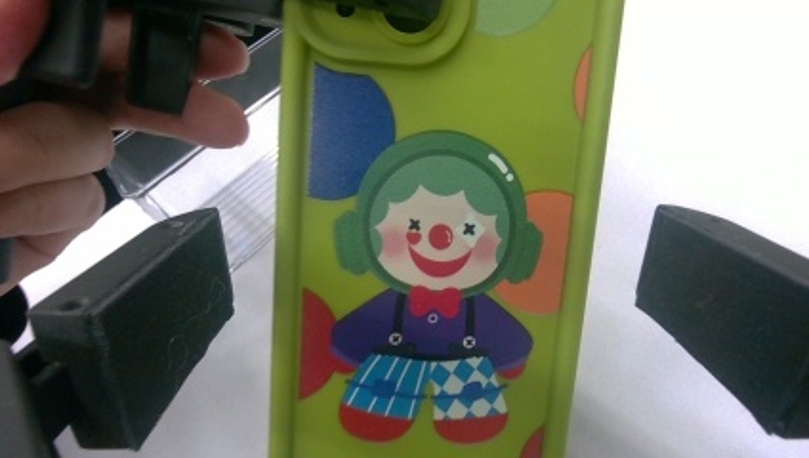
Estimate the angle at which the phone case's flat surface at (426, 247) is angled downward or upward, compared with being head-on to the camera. 8 degrees downward.
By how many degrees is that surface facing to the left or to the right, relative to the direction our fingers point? 1 degree to the right.
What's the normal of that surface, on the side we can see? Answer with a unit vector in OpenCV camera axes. x=0.03, y=0.10, z=-0.99
